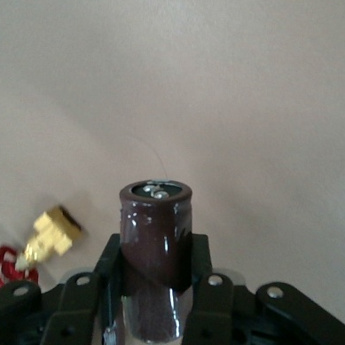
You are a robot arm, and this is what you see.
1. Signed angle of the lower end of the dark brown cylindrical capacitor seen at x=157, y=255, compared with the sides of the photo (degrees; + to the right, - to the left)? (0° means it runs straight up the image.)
1
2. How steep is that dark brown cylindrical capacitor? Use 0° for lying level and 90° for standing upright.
2 deg
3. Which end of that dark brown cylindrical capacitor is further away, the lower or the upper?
the lower end
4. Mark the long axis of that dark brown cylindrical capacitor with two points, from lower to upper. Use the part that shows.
x=158, y=342 and x=155, y=180
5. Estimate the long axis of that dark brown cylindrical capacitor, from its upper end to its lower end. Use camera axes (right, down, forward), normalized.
(0.01, 0.97, 0.23)
